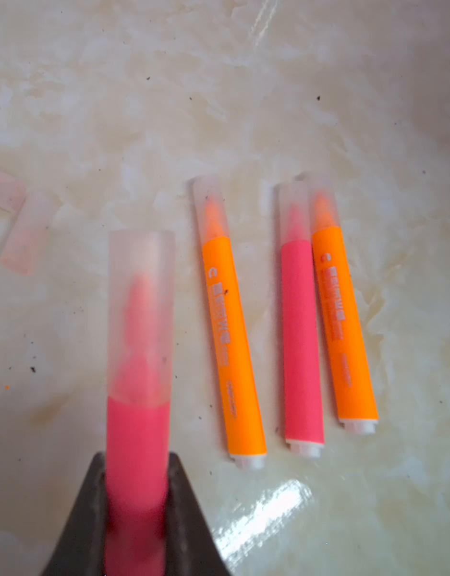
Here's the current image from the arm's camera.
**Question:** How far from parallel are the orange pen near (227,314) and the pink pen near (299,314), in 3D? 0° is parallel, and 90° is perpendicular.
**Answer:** 11°.

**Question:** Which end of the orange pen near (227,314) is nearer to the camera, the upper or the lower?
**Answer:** Lower.

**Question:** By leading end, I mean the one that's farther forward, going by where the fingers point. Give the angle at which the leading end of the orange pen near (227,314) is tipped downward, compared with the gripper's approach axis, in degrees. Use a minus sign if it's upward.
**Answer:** -43

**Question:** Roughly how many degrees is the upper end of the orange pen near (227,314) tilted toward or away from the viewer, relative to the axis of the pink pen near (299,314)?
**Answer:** 4° toward.

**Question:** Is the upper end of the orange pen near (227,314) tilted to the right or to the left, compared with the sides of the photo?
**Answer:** Left.

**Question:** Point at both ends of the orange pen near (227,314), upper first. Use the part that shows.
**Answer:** (206,175) and (249,468)

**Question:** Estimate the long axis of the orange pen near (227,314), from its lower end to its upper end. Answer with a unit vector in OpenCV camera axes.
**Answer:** (-0.14, -0.94, 0.32)

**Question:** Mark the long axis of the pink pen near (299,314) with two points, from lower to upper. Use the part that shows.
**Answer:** (306,457) and (293,181)

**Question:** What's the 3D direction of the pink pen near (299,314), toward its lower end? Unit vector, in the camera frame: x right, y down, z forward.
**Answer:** (-0.04, 0.92, -0.39)

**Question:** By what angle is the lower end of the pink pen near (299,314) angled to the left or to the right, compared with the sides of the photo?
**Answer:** 3° right.

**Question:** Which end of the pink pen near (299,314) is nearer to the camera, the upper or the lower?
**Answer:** Lower.

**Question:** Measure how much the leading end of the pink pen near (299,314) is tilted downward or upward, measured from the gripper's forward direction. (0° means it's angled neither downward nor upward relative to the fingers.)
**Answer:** 42° up.

